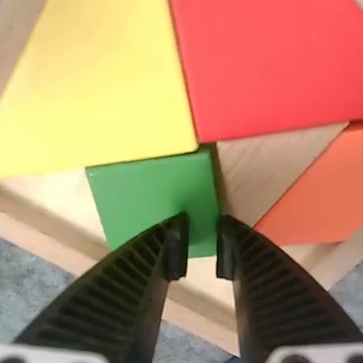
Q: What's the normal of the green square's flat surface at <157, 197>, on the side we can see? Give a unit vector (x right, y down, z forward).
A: [-0.14, 0.48, -0.87]
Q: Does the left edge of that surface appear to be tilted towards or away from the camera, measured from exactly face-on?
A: away from the camera
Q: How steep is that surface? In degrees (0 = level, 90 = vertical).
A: 4°
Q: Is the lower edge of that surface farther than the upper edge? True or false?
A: true
